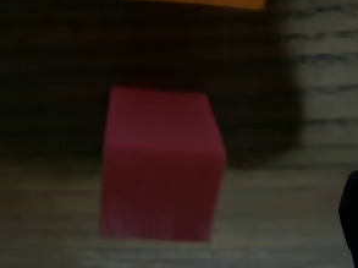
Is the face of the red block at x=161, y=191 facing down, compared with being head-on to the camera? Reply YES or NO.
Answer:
YES
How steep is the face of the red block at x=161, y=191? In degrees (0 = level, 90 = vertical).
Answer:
3°
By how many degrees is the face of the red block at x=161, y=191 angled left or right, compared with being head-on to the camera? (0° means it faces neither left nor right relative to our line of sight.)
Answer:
3° right
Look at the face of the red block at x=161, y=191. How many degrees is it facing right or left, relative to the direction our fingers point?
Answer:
5° right
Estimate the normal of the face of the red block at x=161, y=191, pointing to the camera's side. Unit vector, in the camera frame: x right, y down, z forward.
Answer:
(0.09, 0.48, -0.87)
